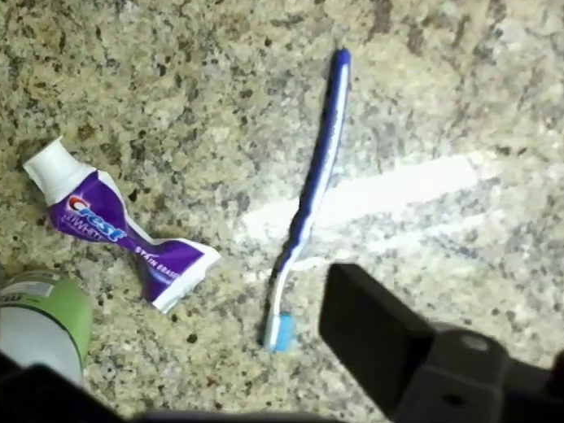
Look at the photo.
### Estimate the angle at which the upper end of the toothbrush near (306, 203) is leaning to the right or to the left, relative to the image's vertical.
Right by 18°

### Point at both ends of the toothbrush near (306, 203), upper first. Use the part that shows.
(356, 49) and (260, 347)

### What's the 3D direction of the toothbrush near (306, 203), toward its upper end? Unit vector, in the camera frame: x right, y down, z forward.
[0.28, -0.96, -0.01]

